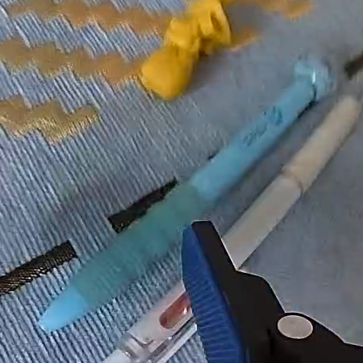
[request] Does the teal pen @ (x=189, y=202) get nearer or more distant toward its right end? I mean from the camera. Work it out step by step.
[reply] Ends: right (x=326, y=66); left (x=41, y=327)
Axis, left to right (right, down, forward): [0.68, -0.60, 0.43]
Result: more distant
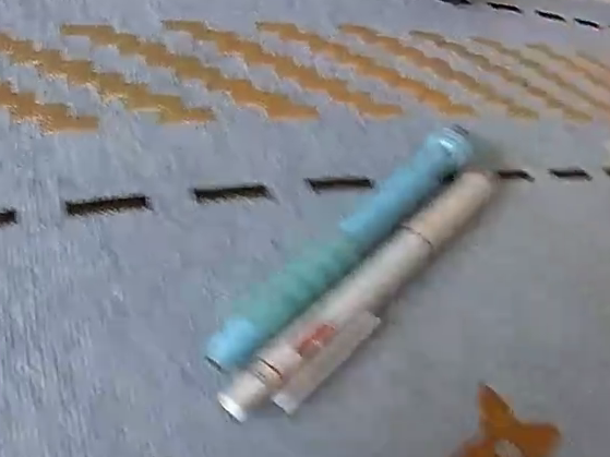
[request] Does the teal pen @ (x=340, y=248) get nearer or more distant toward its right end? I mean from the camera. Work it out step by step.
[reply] Ends: right (x=468, y=134); left (x=211, y=361)
Axis, left to right (right, down, forward): [0.61, -0.49, 0.62]
Result: more distant
